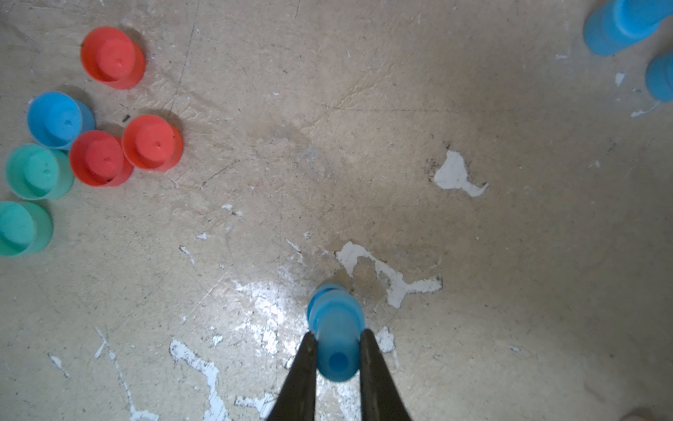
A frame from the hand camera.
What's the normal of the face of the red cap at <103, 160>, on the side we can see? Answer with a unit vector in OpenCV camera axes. [0.01, 0.10, -1.00]
